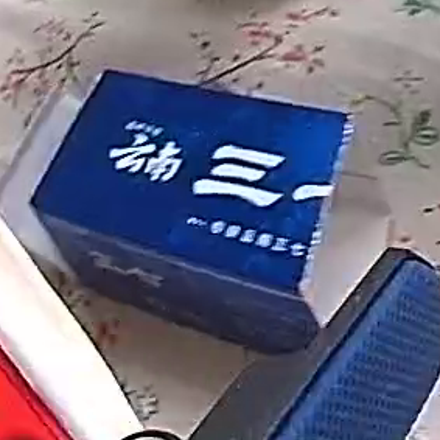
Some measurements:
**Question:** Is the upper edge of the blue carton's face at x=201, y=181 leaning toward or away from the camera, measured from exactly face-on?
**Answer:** Away.

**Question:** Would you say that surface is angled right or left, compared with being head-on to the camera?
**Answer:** Left.

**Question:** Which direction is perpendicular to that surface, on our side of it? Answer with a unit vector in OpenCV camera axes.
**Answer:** [-0.41, -0.50, -0.76]

